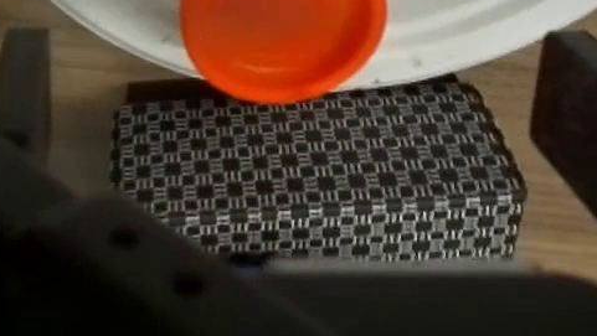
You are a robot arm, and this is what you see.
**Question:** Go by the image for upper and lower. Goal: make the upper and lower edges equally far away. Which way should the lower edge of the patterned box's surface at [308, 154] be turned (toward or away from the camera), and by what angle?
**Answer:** Turn it 43 degrees away from the camera

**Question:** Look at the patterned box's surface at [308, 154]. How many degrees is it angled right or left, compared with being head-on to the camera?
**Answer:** 3 degrees right

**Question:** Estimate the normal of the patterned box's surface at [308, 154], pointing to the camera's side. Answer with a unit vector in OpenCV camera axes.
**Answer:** [0.03, -0.68, -0.74]

